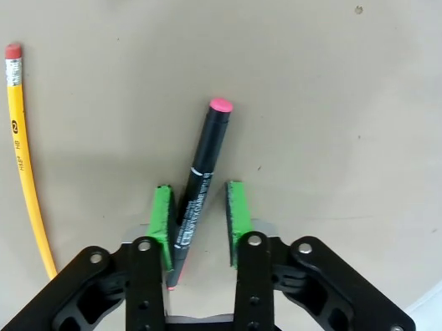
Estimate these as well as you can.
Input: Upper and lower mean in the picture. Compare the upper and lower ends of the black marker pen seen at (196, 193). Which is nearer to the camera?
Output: The upper end.
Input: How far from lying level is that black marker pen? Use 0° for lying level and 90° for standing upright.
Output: 1 deg.
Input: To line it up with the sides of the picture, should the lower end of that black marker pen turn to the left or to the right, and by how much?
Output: Turn it to the right by 15 deg.
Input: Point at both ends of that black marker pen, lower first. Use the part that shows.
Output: (170, 288) and (221, 98)
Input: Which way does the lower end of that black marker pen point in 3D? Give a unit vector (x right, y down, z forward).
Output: x=-0.24, y=0.79, z=0.56
